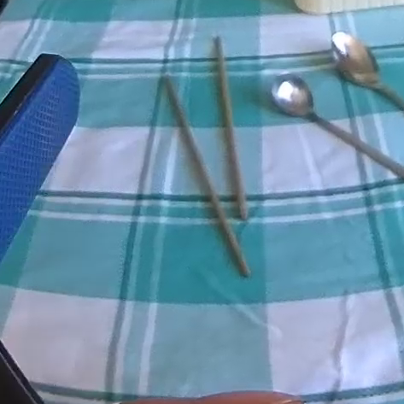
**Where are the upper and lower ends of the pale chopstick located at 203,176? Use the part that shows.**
165,74 and 247,276

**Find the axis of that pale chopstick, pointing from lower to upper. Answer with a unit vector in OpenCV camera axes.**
(-0.27, -0.75, 0.60)

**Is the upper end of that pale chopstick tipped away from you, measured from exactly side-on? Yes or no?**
yes

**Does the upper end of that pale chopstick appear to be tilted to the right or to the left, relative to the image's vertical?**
to the left

